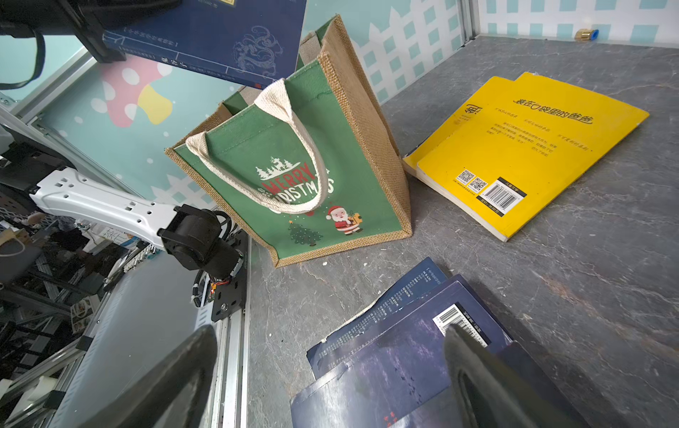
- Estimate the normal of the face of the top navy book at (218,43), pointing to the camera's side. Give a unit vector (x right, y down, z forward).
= (0.26, -0.08, -0.96)
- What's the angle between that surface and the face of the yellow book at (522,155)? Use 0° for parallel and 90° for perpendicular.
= 42 degrees
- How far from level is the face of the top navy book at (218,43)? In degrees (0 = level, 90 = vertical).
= 56 degrees
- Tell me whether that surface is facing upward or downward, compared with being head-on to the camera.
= up
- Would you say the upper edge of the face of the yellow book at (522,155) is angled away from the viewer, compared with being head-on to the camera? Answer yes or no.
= yes
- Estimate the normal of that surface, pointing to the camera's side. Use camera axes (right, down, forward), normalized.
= (-0.34, -0.46, -0.82)
